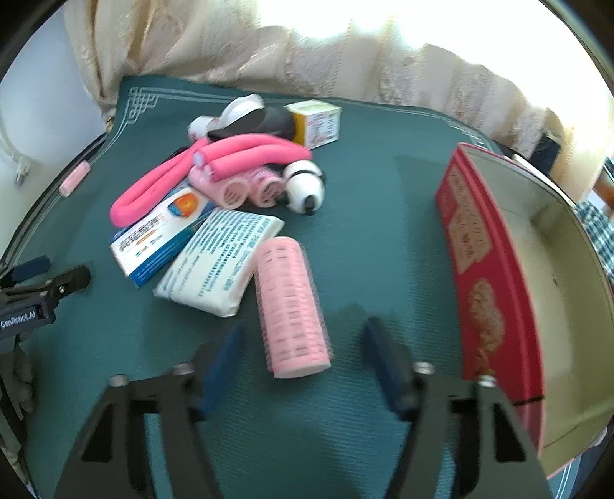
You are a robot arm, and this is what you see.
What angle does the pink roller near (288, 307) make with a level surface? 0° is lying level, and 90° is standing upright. 1 deg.
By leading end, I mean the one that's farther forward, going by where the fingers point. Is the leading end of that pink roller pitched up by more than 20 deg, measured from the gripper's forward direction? Yes.
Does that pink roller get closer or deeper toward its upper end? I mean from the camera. Deeper.
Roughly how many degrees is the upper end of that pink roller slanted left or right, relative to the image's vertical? 11 deg left.
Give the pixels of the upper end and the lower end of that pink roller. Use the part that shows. (276, 237) and (302, 376)
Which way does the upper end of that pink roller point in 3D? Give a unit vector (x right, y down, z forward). x=-0.21, y=-0.76, z=0.61
